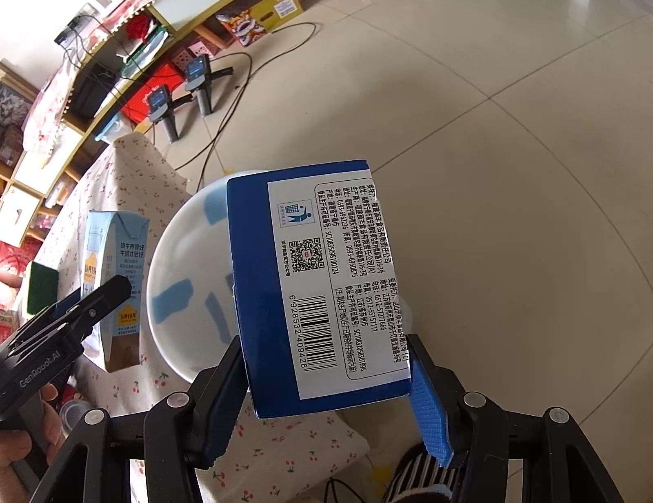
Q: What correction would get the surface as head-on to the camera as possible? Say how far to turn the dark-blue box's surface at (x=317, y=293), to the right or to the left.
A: Turn it to the left by 1°
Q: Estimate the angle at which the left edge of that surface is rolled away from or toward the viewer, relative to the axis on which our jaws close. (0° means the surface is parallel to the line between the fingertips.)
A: Toward the viewer by 3°
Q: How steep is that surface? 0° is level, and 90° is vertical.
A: 22°
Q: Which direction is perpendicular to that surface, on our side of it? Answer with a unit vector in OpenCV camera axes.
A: [0.05, -0.21, -0.98]
